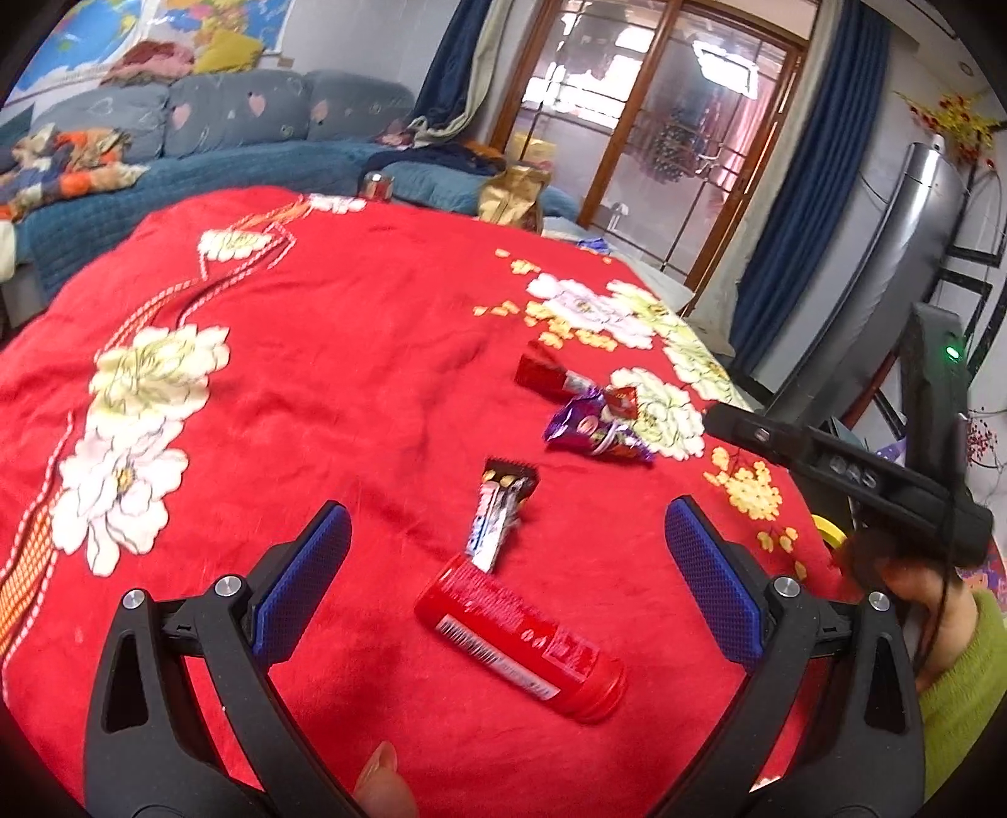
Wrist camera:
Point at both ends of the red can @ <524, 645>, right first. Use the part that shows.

<619, 701> and <434, 579>

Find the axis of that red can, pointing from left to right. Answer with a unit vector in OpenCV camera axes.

[0.79, 0.58, -0.19]

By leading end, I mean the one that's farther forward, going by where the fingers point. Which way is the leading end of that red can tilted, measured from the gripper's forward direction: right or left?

left

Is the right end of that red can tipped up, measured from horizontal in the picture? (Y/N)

N

